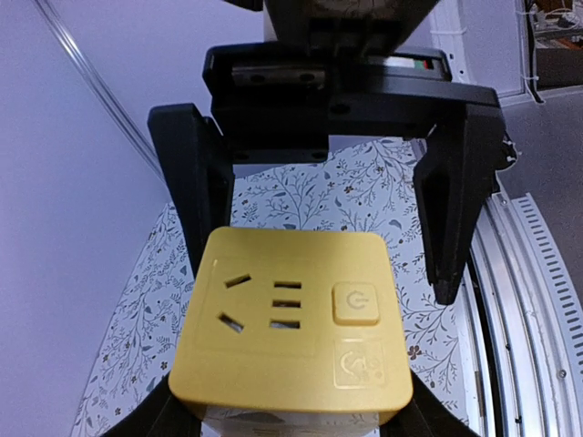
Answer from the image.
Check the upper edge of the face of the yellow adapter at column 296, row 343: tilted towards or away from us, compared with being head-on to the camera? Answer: away
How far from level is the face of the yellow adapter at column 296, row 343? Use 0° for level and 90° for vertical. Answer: 24 degrees
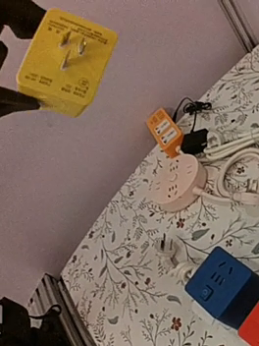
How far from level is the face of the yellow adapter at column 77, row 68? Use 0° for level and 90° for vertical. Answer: 76 degrees
